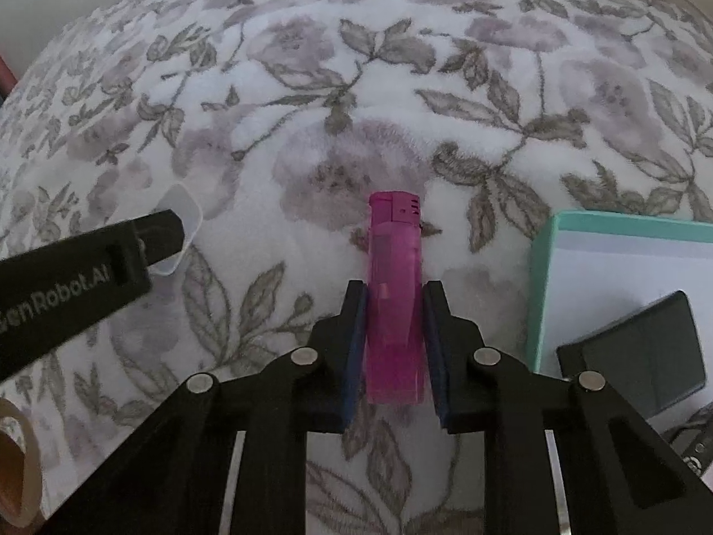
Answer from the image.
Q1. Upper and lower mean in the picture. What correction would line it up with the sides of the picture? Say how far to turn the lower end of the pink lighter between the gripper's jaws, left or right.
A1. Turn it 1° right

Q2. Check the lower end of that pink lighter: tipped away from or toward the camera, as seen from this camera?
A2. Toward

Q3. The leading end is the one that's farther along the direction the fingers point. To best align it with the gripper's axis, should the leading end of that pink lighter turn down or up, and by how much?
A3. Turn it 46° down

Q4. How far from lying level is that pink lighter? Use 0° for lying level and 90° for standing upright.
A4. 2°

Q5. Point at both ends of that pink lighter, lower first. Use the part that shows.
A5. <392, 404> and <396, 191>

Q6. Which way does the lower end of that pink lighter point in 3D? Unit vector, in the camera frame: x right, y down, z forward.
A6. (-0.07, 0.95, -0.31)

